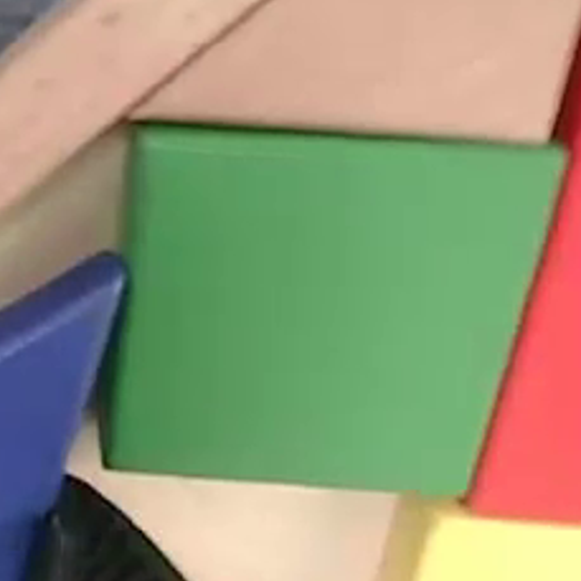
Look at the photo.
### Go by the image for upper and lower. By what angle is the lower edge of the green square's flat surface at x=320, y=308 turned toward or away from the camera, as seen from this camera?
away by 27°

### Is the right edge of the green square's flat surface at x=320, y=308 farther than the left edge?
yes

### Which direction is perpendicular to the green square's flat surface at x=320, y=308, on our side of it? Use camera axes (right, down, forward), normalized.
[0.23, 0.42, -0.88]

